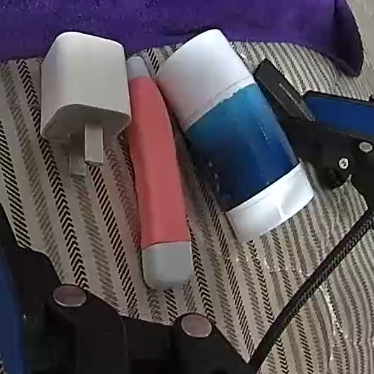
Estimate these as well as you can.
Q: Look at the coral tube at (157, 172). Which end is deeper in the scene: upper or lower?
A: Upper.
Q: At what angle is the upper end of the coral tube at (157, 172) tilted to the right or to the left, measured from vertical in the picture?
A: 8° left.
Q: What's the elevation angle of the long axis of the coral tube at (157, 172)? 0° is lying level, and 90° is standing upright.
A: 1°.
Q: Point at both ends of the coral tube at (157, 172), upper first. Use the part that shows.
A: (134, 56) and (169, 289)
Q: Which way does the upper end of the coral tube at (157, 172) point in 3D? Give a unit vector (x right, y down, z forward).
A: [-0.18, -0.94, 0.29]
